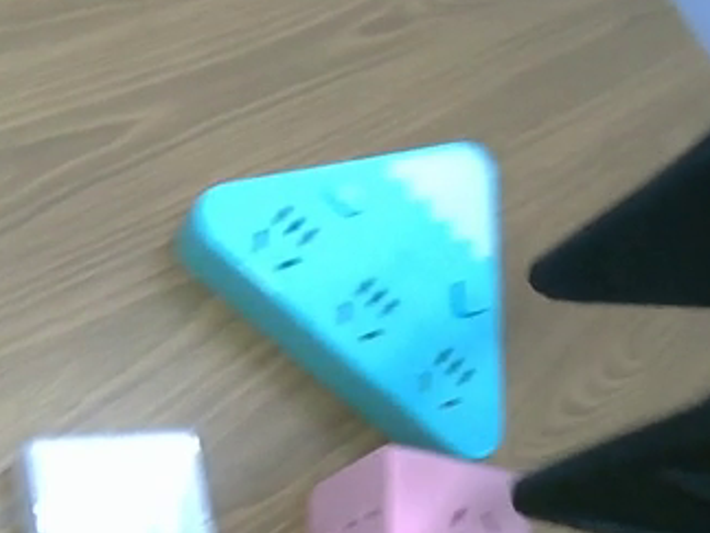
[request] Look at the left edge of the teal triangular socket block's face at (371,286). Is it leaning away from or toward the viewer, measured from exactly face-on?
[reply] Toward the viewer.
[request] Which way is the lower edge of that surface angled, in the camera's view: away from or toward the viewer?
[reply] Toward the viewer.
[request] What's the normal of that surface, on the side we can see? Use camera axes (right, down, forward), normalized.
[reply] x=0.41, y=-0.36, z=-0.84
